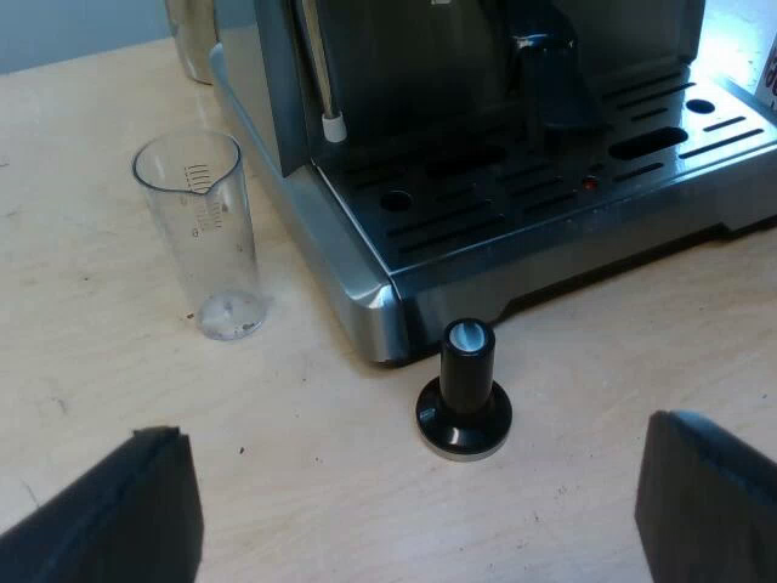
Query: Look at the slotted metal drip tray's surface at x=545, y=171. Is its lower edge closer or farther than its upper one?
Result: Closer
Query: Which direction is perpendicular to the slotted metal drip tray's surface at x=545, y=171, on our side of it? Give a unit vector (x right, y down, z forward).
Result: x=-0.03, y=-0.70, z=-0.71
